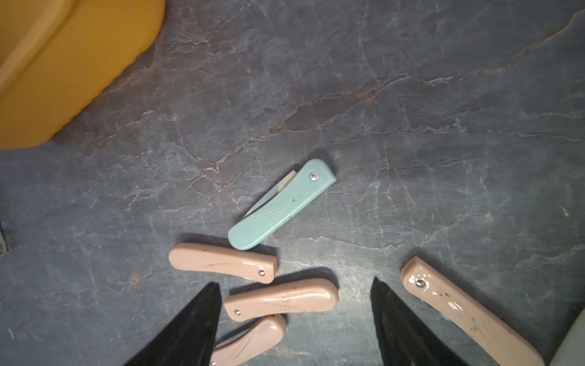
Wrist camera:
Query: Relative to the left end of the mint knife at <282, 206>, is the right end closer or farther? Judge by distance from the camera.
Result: closer
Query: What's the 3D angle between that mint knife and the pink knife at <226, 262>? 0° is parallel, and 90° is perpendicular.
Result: 43°
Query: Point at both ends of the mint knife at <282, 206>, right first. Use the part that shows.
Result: <328, 166> and <233, 248>
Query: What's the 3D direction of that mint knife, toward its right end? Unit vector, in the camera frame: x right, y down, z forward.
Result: x=0.74, y=-0.61, z=-0.30
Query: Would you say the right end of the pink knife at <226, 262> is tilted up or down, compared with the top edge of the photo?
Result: down
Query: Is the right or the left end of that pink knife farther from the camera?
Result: the left end
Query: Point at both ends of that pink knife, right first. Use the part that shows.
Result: <276, 271> and <169, 251>
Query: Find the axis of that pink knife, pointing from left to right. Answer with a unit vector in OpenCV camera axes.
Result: x=0.98, y=0.08, z=-0.19
